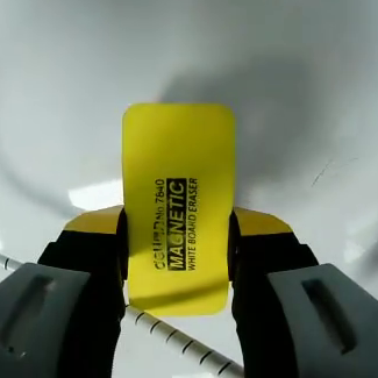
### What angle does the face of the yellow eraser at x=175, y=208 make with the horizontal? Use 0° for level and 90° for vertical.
5 deg

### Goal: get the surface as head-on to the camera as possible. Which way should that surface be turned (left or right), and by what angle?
0 deg

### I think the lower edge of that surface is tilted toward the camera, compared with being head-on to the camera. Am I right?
No

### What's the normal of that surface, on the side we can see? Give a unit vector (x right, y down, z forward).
(0.06, 0.19, -0.98)

